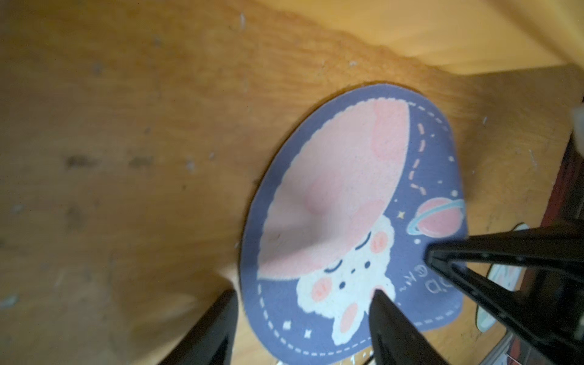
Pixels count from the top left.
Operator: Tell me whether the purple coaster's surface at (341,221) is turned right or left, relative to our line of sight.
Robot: right
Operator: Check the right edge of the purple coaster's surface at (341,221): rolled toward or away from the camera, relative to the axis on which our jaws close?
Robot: away from the camera
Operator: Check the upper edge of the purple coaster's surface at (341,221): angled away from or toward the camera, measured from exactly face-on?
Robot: toward the camera
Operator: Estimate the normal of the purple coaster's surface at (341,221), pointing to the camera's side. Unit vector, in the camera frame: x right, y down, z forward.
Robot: (0.43, 0.23, -0.88)
